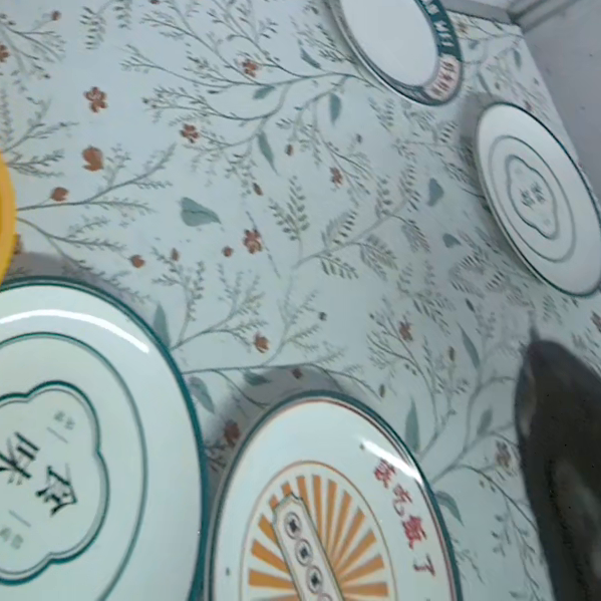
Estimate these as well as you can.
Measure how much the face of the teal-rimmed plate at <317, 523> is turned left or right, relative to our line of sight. Right by 40°.
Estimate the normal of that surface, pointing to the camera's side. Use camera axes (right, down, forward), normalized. [0.62, -0.21, -0.75]
